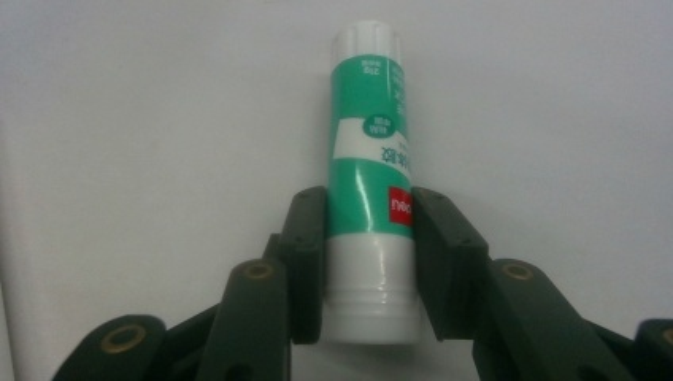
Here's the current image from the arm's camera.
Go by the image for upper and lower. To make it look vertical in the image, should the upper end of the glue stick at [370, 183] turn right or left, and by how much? 0°
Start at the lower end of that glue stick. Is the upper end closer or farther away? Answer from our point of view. Farther away
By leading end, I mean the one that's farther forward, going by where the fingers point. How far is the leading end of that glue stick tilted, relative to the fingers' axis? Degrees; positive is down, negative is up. -56
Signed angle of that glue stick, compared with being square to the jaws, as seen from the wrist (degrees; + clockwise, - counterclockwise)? 1
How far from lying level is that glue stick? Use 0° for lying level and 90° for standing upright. 3°
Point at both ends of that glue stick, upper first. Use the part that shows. [369, 21] and [371, 343]
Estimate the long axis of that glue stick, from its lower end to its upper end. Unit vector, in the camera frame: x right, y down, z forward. [0.02, -0.96, 0.28]
